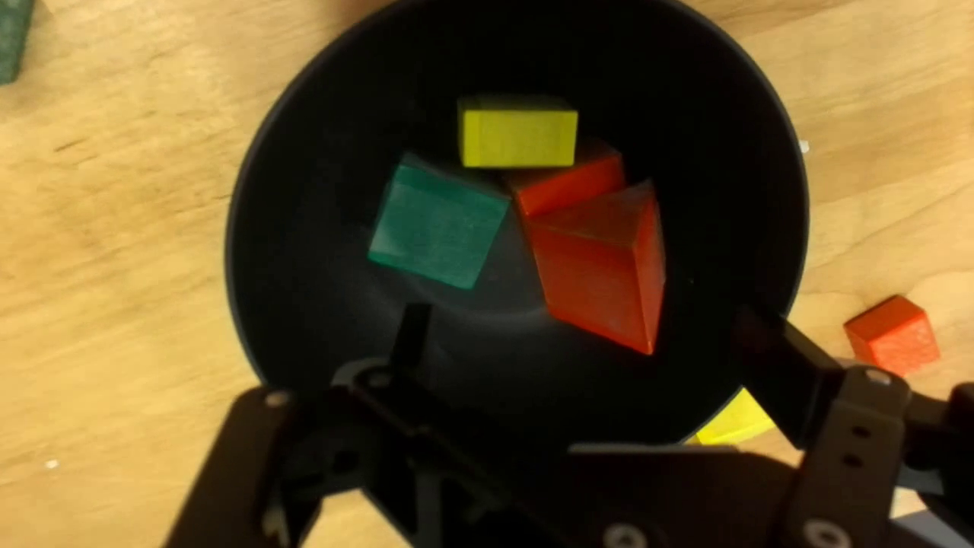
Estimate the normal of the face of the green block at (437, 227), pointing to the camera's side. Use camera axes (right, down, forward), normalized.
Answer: (0.09, 0.43, -0.90)
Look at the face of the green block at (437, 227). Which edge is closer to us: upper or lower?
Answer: Upper.
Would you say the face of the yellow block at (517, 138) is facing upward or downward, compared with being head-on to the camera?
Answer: Down.
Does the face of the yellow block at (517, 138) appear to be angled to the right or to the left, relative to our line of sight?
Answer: Right.
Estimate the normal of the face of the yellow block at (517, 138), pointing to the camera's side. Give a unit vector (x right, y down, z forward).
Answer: (0.09, 0.48, -0.87)
